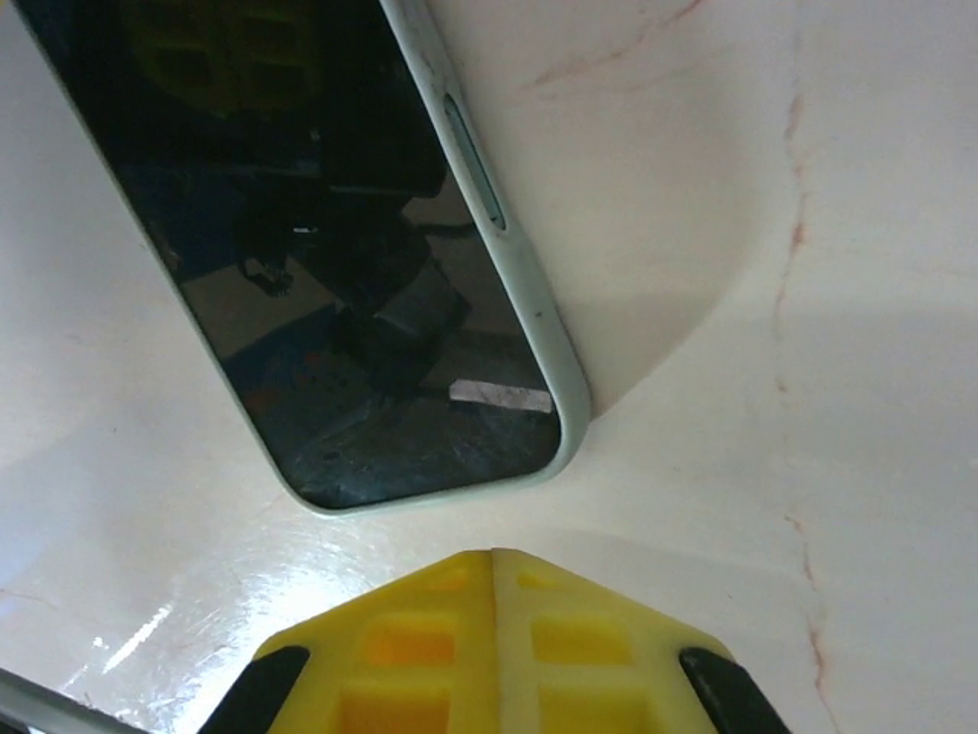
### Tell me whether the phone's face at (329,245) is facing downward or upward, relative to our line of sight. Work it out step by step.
Normal (right, down, forward): [-0.36, 0.35, -0.86]
Result: down

